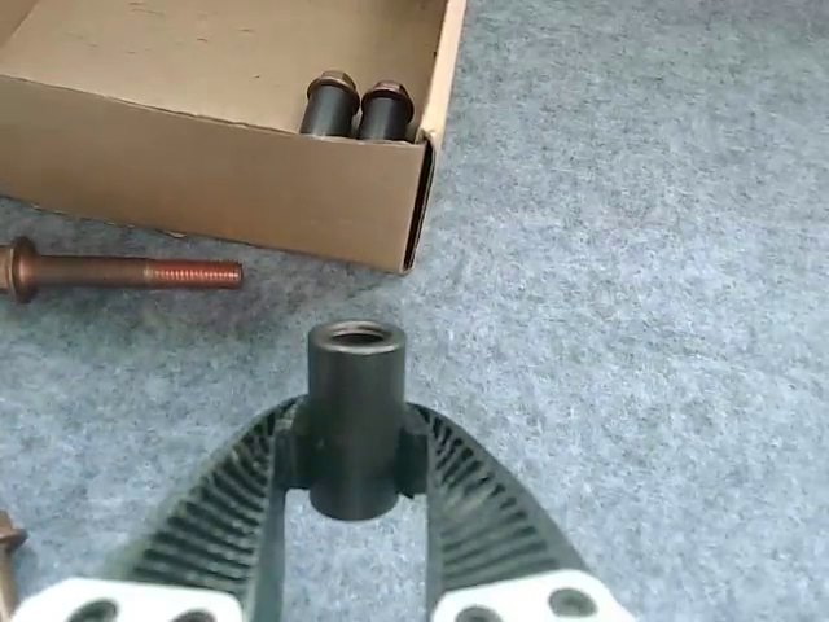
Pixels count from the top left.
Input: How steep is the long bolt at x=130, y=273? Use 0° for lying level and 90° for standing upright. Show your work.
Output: Ends: left x=0, y=269; right x=242, y=276
Axis, right to left (right, down, forward): (-0.98, -0.02, -0.21)
Up: (0.11, -0.47, -0.88)
Result: 5°
